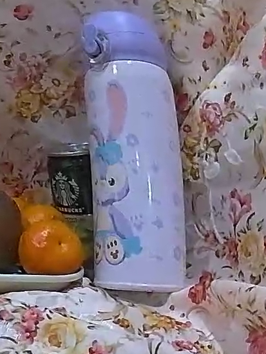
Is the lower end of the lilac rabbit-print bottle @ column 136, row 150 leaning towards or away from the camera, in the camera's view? Towards
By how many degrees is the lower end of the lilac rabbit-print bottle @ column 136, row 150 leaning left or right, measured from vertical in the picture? 5 deg right
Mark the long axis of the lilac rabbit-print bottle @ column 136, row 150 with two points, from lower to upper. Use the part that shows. column 141, row 292 and column 115, row 10
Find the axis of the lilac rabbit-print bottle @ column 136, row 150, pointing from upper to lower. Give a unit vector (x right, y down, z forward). x=0.03, y=0.99, z=-0.16
